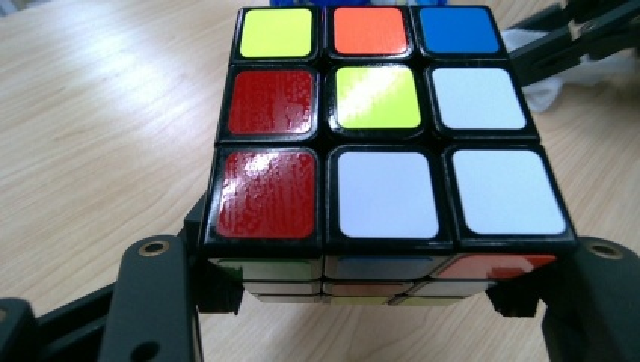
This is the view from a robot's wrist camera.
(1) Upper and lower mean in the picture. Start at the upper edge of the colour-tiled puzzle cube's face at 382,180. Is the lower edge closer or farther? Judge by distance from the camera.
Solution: closer
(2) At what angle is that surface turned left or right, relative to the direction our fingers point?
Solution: 3° left
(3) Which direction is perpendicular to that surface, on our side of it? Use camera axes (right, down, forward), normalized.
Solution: [-0.04, -0.42, -0.91]
